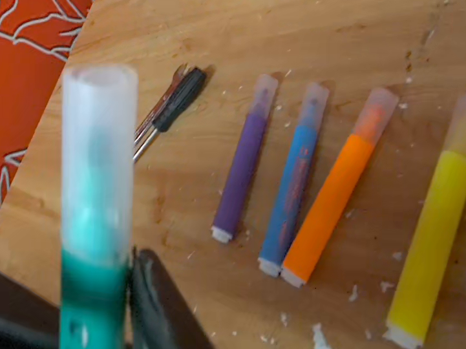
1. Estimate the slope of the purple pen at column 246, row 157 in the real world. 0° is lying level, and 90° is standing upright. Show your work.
Ends: upper column 270, row 75; lower column 220, row 242
Axis, lower to upper (right, down, forward): x=0.33, y=-0.90, z=0.28
Up: x=-0.56, y=-0.41, z=-0.72
Result: 1°
